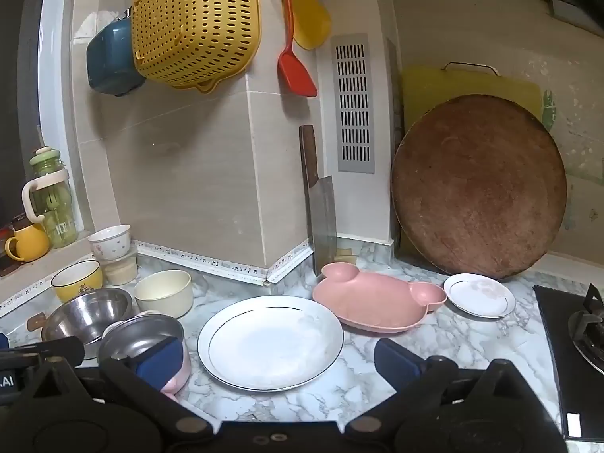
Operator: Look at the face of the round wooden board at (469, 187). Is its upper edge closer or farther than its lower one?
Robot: closer
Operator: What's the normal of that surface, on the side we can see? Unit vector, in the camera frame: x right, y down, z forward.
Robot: (-0.41, 0.36, -0.84)
